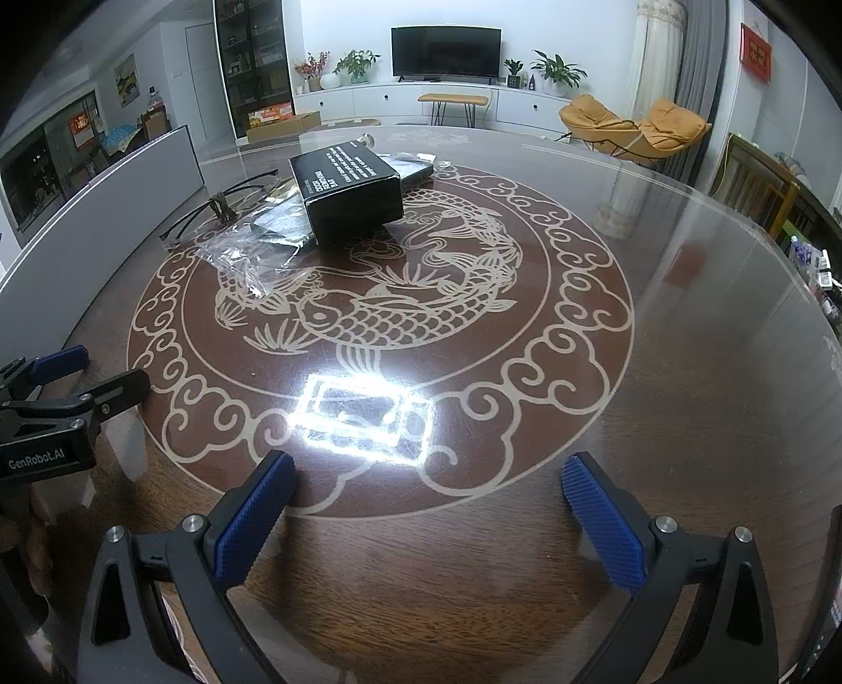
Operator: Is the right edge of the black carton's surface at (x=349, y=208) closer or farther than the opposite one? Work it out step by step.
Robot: Normal (right, down, forward): (0.42, 0.77, -0.48)
Result: Farther
